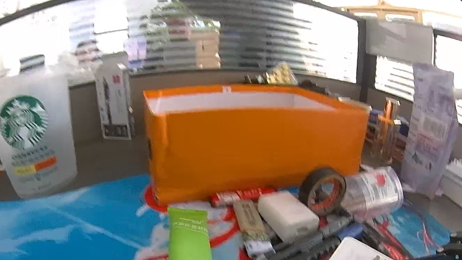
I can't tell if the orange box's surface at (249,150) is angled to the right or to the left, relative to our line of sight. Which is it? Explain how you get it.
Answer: Normal (right, down, forward): (0.32, 0.24, -0.92)
Result: To the right.
